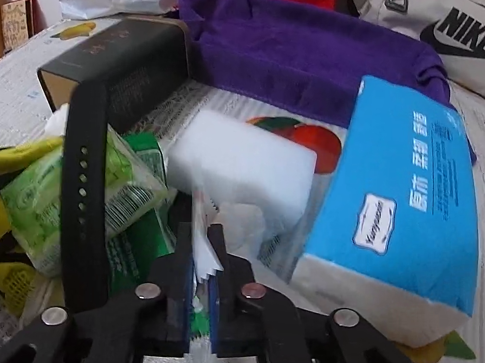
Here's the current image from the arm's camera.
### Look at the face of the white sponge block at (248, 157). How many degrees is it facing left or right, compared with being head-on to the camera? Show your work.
Normal (right, down, forward): (0.11, -0.62, -0.77)
Result: right by 9°

